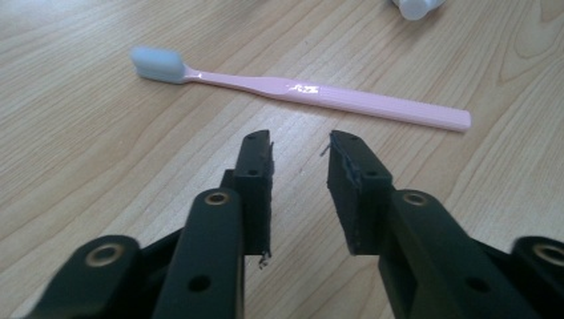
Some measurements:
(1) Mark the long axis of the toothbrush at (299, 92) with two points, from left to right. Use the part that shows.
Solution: (130, 63) and (471, 122)
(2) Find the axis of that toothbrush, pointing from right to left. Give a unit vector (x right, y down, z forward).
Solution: x=-0.99, y=-0.17, z=0.00
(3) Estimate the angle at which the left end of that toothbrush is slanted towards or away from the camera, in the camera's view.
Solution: 2 deg towards
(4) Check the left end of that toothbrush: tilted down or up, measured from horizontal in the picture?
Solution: up
